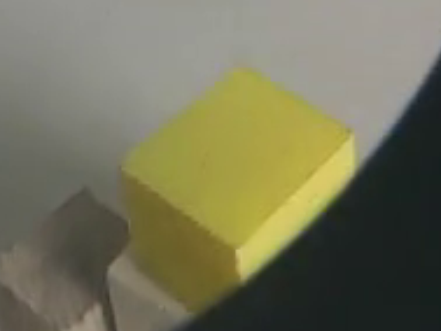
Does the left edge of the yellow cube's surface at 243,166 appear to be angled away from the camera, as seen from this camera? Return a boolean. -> true
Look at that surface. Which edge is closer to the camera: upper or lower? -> lower
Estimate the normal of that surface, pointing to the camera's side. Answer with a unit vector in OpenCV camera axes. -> x=-0.13, y=-0.63, z=-0.77
